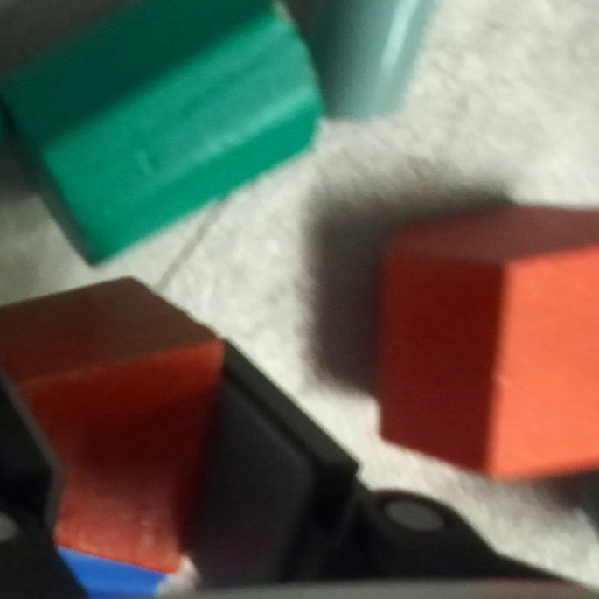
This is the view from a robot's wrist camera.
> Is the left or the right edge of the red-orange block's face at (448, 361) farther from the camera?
Left.
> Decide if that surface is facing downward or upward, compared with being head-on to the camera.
Down.
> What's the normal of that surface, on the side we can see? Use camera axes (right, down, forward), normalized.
x=-0.69, y=0.22, z=-0.69
